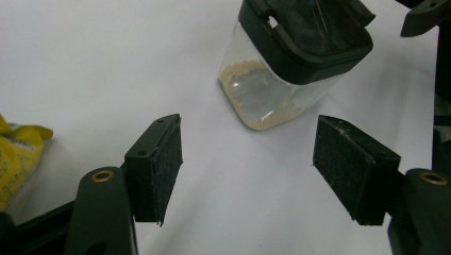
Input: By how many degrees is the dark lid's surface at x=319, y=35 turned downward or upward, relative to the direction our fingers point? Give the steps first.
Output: Normal (right, down, forward): (0.26, -0.42, -0.87)
Fingers: (0.00, -0.30, 0.95)
Result: upward by 43 degrees
